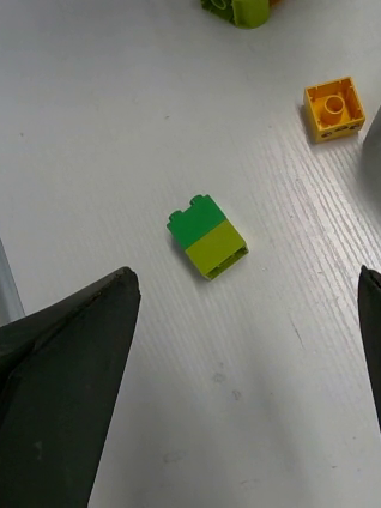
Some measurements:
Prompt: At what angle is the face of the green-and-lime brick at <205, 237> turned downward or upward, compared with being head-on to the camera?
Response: up by 11 degrees

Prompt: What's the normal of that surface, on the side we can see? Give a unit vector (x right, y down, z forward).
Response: [-0.18, -0.16, -0.97]

